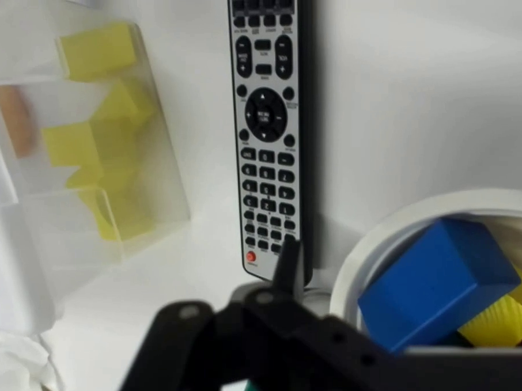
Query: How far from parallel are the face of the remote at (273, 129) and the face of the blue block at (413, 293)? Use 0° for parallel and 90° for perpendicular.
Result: 32°
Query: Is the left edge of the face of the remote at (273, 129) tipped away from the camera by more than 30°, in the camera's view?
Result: yes
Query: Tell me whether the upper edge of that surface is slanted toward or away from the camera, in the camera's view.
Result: toward the camera
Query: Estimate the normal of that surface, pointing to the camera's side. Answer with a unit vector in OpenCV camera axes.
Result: x=-0.66, y=0.24, z=-0.71
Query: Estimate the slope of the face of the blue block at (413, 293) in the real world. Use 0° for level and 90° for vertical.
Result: 32°
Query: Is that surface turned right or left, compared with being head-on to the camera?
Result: left
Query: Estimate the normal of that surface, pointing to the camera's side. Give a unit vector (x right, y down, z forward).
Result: x=-0.75, y=-0.30, z=-0.60
